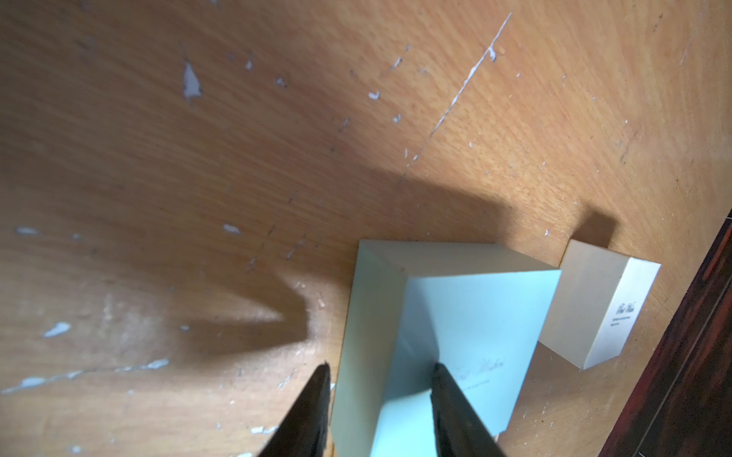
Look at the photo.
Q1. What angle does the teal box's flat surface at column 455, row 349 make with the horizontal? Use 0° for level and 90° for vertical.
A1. 2 degrees

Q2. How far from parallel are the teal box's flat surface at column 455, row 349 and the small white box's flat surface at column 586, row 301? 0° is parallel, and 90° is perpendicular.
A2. 84 degrees

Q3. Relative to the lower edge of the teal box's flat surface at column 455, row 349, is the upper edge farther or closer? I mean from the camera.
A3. closer

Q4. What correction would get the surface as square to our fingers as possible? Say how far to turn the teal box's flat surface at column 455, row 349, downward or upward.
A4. turn it 9 degrees downward

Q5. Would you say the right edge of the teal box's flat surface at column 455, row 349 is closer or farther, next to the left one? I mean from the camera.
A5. farther

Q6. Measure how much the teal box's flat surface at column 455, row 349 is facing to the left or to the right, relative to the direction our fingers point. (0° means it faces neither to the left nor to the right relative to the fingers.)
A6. 27 degrees to the right

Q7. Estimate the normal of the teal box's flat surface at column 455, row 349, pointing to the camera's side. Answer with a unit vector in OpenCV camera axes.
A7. (0.43, 0.27, -0.86)

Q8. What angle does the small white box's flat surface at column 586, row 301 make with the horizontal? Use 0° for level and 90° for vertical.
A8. 86 degrees

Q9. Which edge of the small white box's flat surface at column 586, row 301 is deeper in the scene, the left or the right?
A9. the left edge

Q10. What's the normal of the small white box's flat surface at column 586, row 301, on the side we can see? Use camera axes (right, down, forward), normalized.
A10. (-0.83, -0.07, -0.56)

